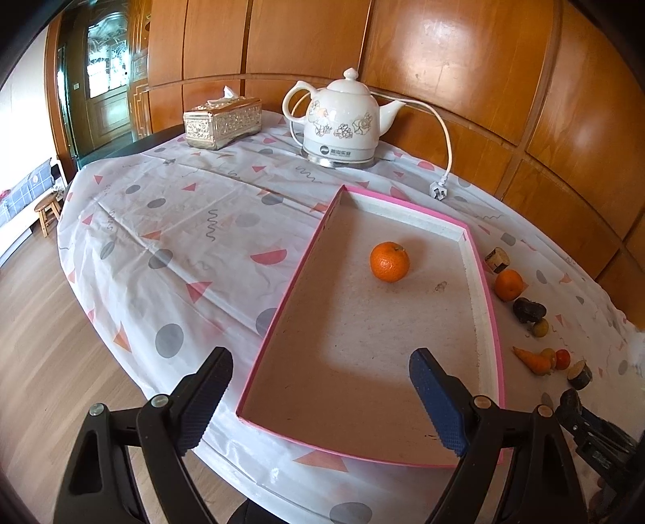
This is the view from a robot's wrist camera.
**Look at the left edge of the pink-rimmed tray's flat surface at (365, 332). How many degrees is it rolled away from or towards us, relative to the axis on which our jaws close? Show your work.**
Normal (right, down, forward): [0.13, -0.71, -0.70]
Line between the fingertips: [1.00, 0.01, 0.02]
Result: towards by 6°

